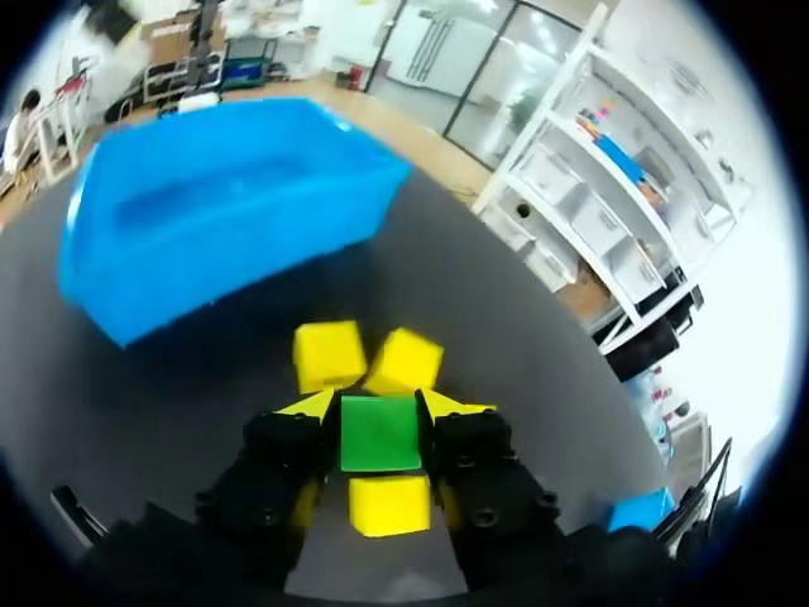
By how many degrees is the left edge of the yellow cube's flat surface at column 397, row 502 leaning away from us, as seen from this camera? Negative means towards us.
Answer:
-21
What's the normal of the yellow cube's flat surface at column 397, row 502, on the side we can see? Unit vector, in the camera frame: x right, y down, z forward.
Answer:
[0.37, -0.53, -0.77]
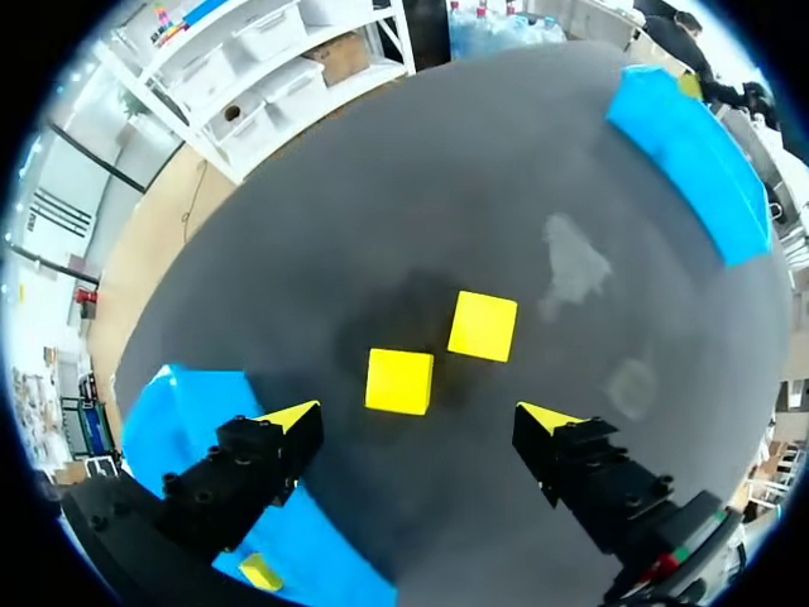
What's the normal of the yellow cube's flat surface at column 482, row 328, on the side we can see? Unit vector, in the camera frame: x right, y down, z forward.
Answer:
[-0.17, -0.19, -0.97]
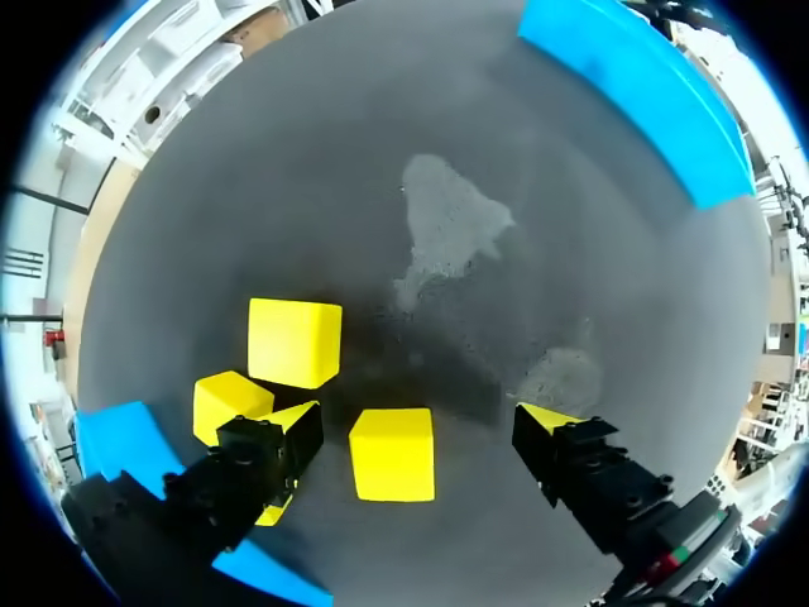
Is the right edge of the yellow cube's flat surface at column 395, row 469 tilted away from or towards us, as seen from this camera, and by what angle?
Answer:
4° towards
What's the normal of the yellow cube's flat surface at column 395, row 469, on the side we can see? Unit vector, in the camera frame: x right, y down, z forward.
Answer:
[-0.02, -0.09, -1.00]
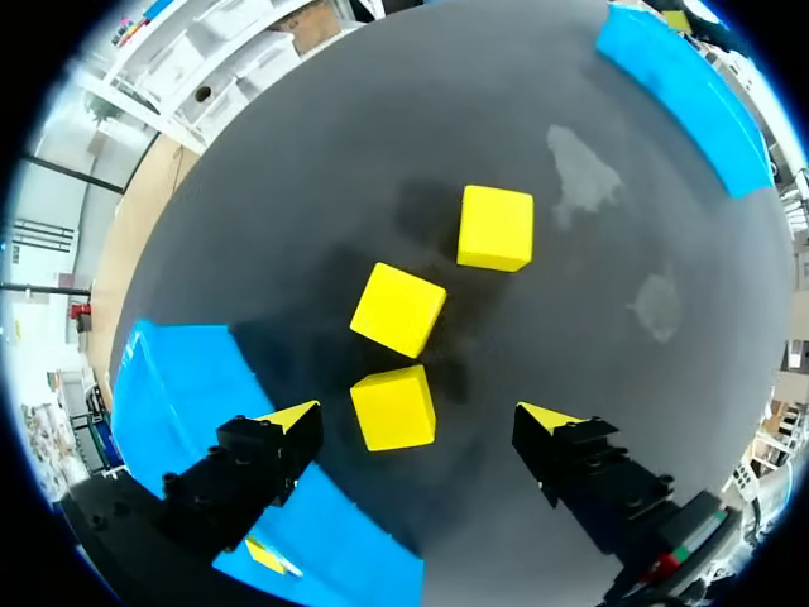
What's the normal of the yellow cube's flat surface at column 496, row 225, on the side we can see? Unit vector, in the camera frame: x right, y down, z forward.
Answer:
[-0.17, -0.03, -0.99]
